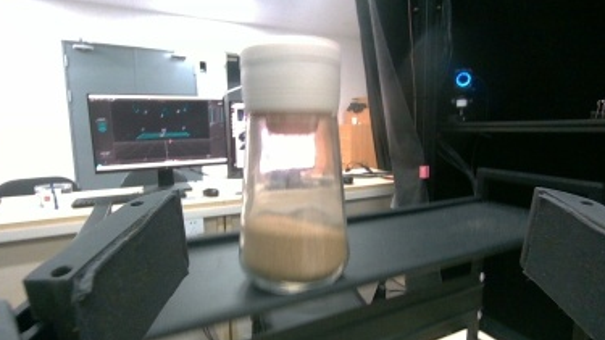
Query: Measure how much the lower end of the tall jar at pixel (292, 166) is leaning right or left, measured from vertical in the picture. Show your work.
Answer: Ends: lower (289, 294); upper (296, 37)
Result: left by 1°
